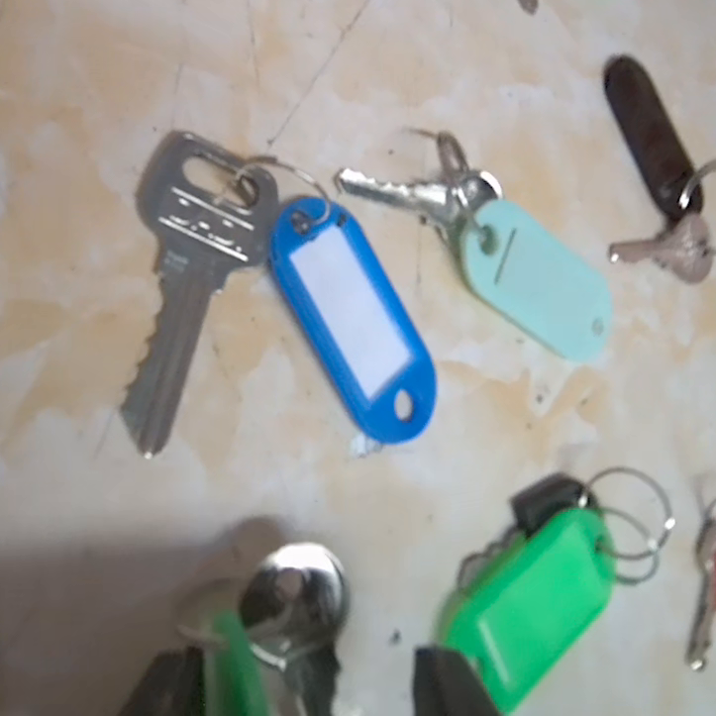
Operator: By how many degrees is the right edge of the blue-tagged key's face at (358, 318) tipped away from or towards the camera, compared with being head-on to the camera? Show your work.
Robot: Normal (right, down, forward): (0.52, -0.12, -0.84)
Result: Away from the camera by 32 deg.
